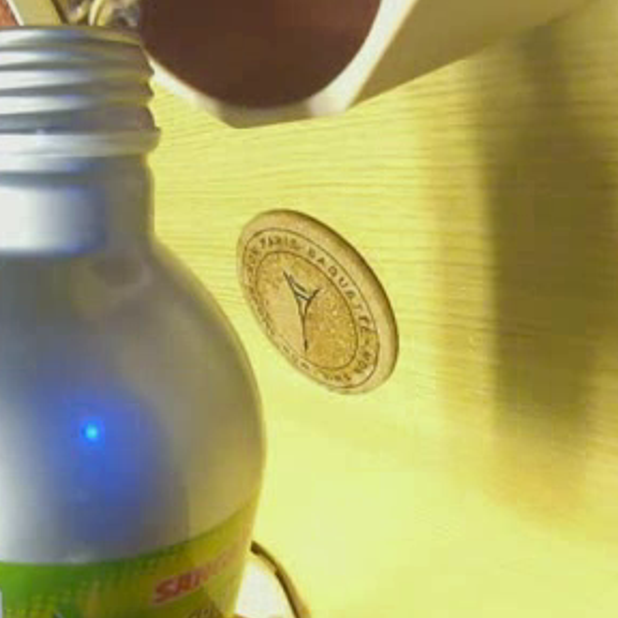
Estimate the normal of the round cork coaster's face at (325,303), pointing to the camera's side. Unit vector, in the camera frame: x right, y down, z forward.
x=-0.65, y=0.47, z=-0.60
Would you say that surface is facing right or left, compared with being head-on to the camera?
left
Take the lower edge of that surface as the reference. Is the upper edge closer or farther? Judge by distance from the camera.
closer
